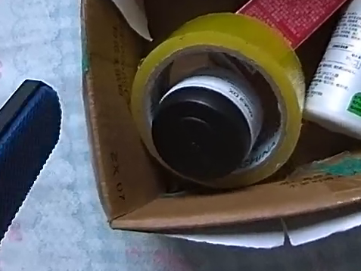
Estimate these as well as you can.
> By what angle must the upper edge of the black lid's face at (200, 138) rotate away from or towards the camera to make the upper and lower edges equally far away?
turn it away from the camera by 28°
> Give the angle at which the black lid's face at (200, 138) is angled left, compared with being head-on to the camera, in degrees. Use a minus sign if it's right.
11
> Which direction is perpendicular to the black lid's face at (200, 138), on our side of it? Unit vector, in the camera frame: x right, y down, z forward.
[-0.21, 0.45, -0.87]
